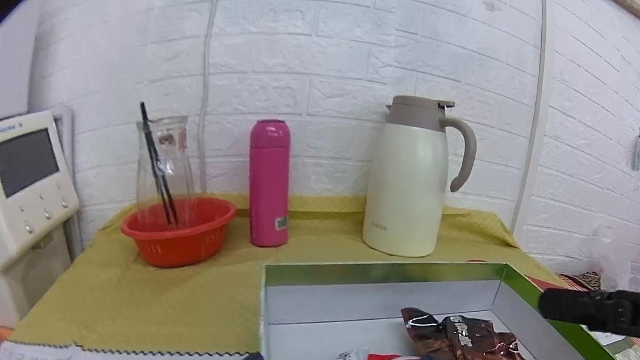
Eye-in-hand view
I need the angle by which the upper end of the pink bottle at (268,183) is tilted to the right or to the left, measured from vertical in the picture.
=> to the right by 1 deg
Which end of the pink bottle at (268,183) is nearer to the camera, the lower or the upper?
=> the upper end
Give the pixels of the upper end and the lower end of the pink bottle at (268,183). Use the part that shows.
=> (270,119) and (269,246)
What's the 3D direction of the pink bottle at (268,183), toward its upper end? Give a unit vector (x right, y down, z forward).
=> x=0.04, y=-0.99, z=-0.13
